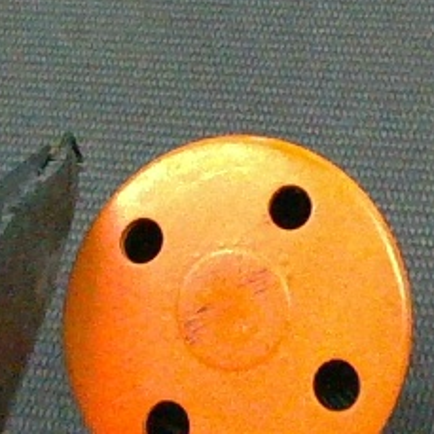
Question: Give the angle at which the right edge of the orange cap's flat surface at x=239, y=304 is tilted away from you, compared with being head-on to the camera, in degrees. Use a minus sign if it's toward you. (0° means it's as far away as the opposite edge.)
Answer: -7

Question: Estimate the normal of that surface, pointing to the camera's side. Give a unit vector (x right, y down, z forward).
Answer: (-0.15, -0.17, -0.97)

